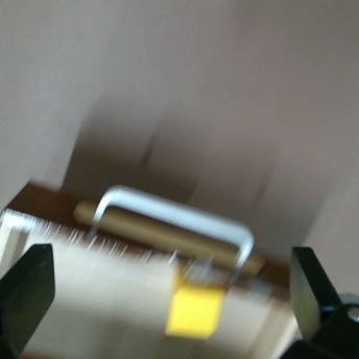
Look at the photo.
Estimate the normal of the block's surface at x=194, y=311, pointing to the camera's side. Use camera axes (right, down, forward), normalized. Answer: x=0.08, y=0.42, z=-0.90
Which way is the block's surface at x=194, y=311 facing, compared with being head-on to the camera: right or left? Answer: right
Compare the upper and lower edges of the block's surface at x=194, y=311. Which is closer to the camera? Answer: the upper edge
